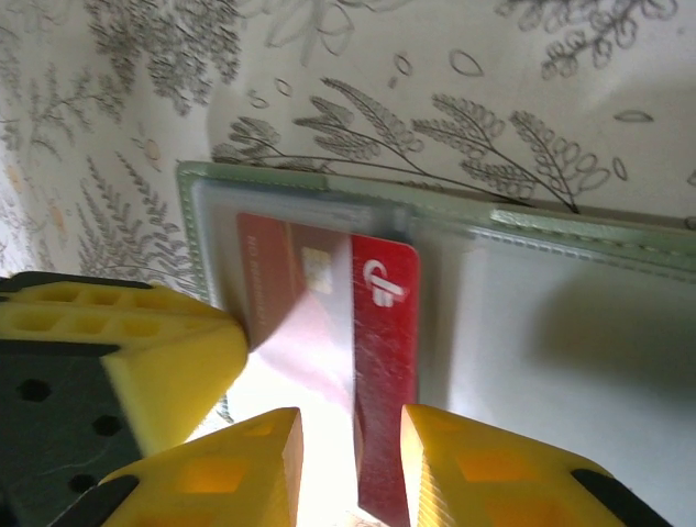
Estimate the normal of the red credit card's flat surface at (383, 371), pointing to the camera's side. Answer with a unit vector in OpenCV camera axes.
x=-0.58, y=0.32, z=-0.75
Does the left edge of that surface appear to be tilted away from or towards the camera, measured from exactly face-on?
Away.
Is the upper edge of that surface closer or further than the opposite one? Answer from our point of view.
Closer.
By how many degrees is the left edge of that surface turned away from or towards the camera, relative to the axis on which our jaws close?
Away by 36 degrees.
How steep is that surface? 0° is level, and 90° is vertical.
2 degrees.
